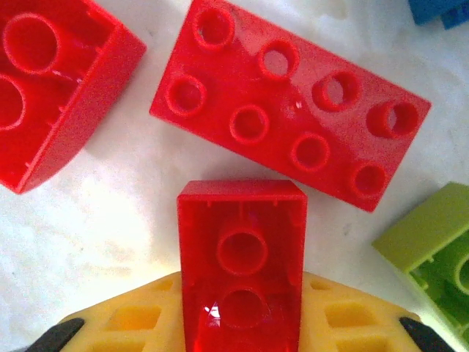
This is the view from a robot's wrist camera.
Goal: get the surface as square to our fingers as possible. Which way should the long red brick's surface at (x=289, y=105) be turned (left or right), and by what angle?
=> turn it left by 1°
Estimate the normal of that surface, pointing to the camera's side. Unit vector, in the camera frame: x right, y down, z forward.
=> x=0.03, y=0.16, z=-0.99
